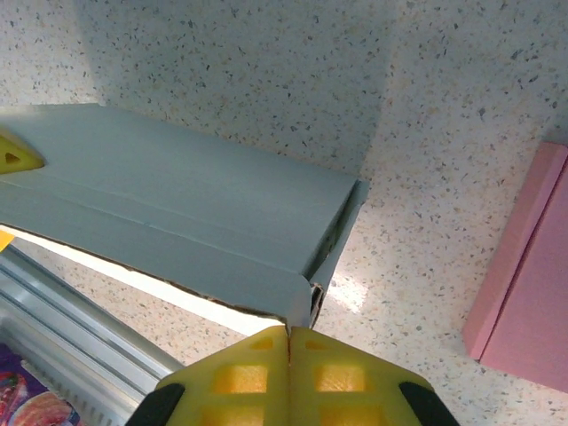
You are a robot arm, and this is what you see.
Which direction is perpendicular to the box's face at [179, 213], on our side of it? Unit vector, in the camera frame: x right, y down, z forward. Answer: x=0.18, y=-0.88, z=-0.44
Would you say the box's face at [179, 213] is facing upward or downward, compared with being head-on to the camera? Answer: up
